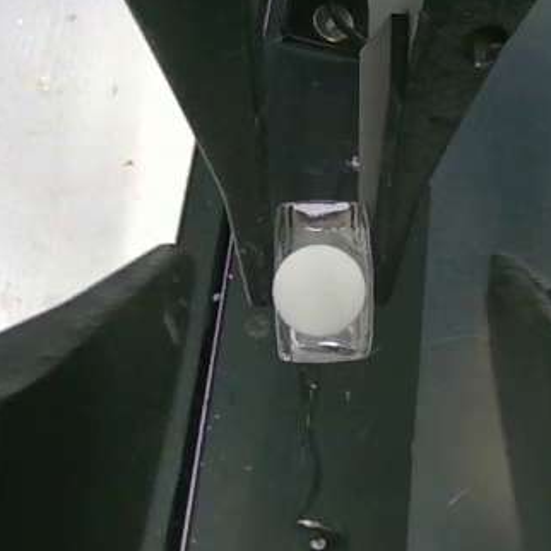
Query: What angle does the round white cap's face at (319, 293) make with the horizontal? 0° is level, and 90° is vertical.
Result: 21 deg
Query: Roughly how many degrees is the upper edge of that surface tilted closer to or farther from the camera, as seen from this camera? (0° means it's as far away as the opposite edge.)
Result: 4 deg closer to the camera
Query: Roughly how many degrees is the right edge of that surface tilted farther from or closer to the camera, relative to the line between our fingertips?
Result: 2 deg farther from the camera
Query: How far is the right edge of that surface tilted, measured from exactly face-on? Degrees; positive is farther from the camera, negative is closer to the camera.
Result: -1
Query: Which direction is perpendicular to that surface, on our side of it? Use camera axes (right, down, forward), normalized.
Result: [-0.08, 0.05, -1.00]
